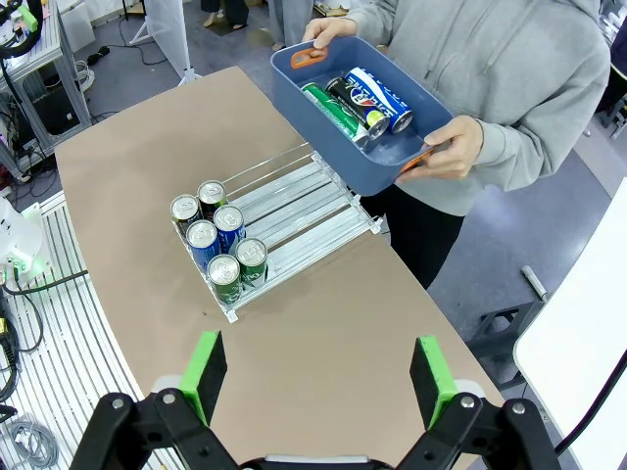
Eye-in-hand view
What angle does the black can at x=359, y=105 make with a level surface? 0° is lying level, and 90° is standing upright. 1 degree.
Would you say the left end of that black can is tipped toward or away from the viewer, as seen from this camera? Away.
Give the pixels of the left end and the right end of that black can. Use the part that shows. x=331, y=81 and x=385, y=130
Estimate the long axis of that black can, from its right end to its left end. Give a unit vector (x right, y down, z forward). [-0.61, -0.75, 0.26]
